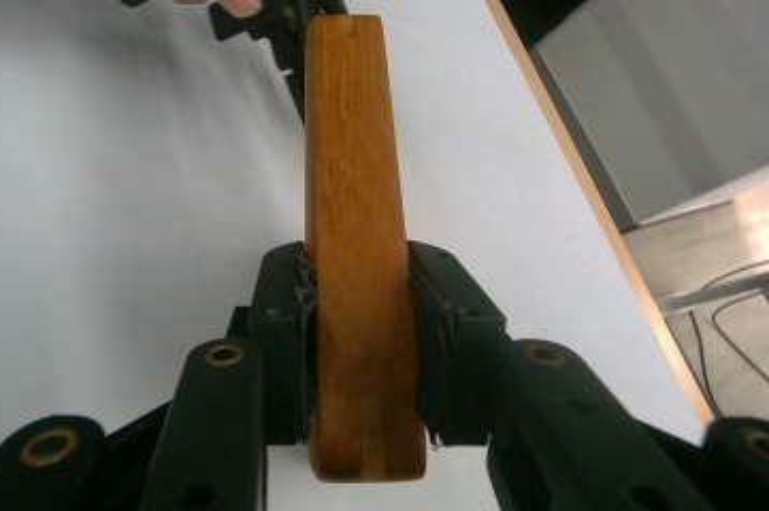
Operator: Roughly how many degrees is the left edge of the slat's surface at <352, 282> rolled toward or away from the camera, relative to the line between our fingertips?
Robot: 4° toward the camera
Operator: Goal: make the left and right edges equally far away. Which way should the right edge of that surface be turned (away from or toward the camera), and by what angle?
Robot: turn it 9° toward the camera
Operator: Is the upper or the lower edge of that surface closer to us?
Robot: the lower edge
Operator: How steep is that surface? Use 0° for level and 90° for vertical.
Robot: 22°
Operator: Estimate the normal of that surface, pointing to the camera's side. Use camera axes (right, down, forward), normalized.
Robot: (0.21, -0.27, -0.94)
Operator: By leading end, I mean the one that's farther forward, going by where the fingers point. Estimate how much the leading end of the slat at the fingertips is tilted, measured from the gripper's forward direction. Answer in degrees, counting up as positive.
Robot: 56
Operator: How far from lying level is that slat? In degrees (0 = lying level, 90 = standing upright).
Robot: 6°
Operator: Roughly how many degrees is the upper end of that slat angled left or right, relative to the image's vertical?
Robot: 4° left
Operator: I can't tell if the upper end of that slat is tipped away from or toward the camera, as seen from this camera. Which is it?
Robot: away from the camera
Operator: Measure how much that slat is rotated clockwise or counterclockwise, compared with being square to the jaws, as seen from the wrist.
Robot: 3° counterclockwise
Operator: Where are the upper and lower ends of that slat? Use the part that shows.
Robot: <342, 13> and <374, 482>
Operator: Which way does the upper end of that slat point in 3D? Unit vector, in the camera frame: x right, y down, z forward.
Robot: (-0.08, -0.96, 0.26)
